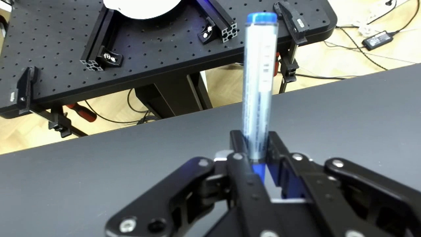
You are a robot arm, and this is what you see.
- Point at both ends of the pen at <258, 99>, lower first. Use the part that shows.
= <255, 181> and <261, 12>
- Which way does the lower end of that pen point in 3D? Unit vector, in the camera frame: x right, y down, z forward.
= x=0.03, y=0.94, z=0.34
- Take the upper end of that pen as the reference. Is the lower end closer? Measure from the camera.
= no
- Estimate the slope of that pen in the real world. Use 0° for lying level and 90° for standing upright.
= 44 deg
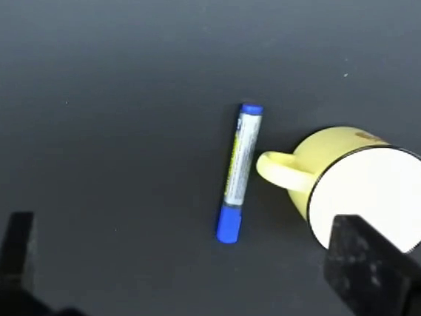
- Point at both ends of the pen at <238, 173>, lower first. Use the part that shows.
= <224, 242> and <251, 104>
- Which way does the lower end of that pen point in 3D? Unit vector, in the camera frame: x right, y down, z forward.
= x=-0.16, y=0.94, z=0.31
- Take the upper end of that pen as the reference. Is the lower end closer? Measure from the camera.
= no
